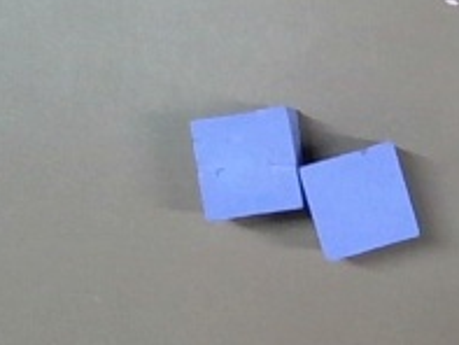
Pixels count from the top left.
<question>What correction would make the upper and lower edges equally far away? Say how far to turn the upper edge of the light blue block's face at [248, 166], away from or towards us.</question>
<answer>turn it away from us by 1°</answer>
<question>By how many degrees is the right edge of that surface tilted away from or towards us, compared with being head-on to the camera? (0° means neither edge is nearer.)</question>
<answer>towards by 7°</answer>
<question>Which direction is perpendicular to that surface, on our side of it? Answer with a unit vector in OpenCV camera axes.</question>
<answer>x=-0.15, y=0.03, z=-0.99</answer>
